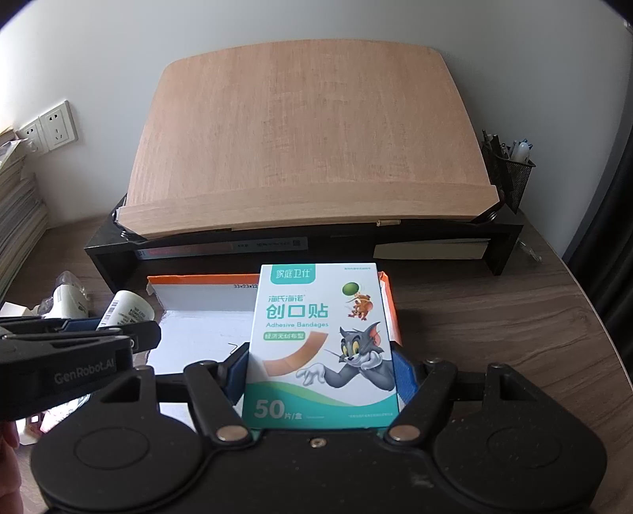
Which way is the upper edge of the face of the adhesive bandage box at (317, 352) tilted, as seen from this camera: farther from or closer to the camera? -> farther from the camera
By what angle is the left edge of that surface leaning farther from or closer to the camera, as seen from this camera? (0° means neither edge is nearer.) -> 1 degree farther from the camera
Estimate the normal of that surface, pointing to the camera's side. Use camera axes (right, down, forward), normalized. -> (-0.02, -0.72, -0.69)
